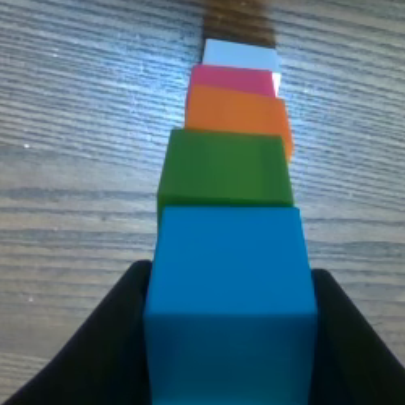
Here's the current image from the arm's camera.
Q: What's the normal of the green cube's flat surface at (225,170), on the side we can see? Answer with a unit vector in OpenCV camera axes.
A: (0.00, -0.78, -0.63)
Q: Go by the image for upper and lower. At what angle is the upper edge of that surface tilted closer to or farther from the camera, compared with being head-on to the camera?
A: 54° farther from the camera
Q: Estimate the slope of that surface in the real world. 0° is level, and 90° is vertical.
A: 85°
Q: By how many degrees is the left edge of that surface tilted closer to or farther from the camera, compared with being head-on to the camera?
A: 3° closer to the camera
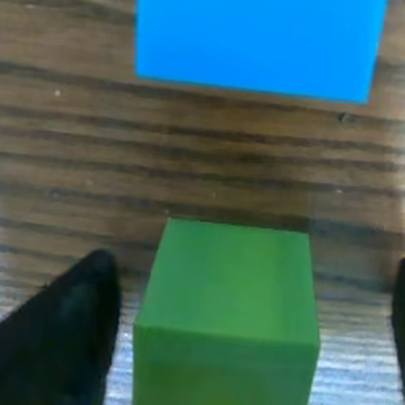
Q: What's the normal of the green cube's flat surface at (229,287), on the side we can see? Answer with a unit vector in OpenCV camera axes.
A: (0.09, -0.86, -0.51)
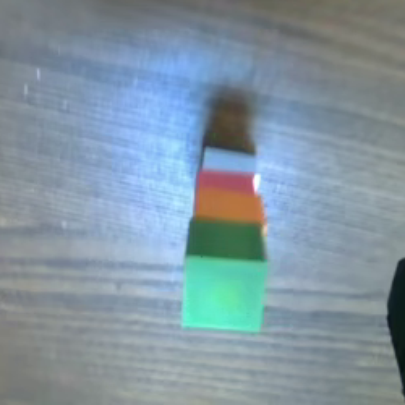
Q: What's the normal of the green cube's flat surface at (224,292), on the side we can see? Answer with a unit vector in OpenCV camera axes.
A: (-0.02, 0.38, -0.92)
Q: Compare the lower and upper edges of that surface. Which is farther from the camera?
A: the lower edge
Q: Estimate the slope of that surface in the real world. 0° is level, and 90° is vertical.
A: 2°
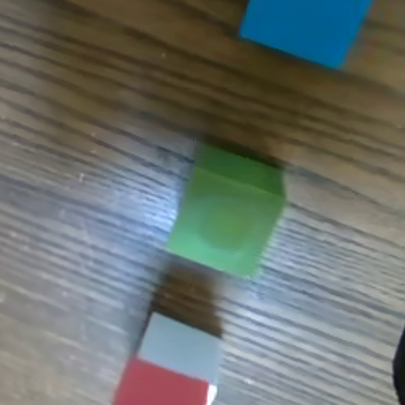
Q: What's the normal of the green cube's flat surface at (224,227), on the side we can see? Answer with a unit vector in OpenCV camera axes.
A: (-0.08, 0.33, -0.94)
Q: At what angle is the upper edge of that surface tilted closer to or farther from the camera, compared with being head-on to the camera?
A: 22° closer to the camera
